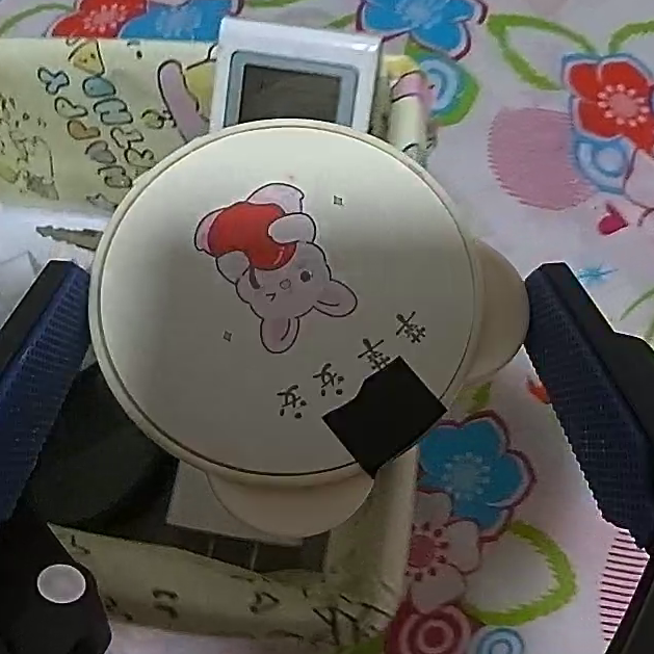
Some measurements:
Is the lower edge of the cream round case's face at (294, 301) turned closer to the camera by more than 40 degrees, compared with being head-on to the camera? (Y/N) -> N
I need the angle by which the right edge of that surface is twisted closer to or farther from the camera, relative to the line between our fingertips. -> 1 degree closer.
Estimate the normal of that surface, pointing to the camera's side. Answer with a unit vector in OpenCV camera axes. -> [0.01, -0.28, -0.96]
